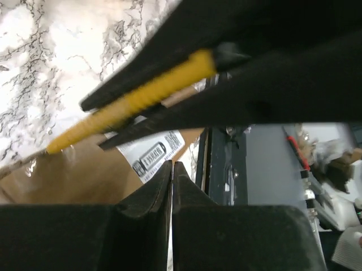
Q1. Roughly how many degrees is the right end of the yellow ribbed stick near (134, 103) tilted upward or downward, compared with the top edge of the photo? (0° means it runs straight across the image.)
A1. Up by 28 deg.

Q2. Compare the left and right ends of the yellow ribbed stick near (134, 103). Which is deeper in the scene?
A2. Left.

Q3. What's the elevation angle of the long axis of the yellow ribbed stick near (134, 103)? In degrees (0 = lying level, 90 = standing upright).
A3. 81 deg.

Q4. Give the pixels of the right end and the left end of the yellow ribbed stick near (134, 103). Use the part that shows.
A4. (215, 60) and (46, 150)

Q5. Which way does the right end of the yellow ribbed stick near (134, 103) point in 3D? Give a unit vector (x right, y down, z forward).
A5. [0.81, -0.30, -0.50]

